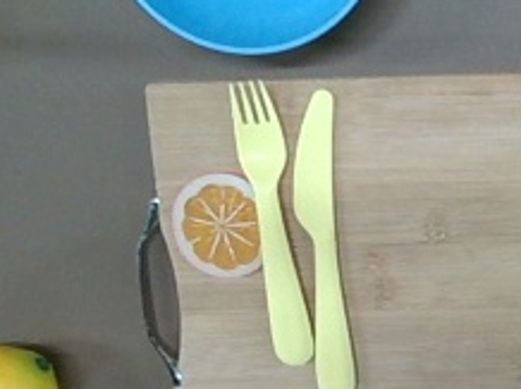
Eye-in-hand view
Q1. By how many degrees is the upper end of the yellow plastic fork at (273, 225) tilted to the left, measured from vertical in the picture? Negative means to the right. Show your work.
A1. Ends: upper (250, 82); lower (295, 365)
Result: 9

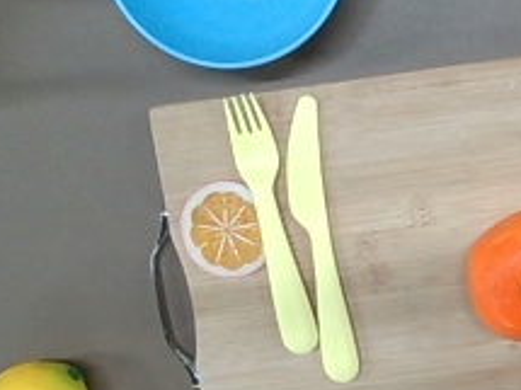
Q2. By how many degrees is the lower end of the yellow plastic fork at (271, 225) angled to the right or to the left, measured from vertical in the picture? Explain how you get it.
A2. Ends: lower (301, 354); upper (242, 94)
Result: 13° right.

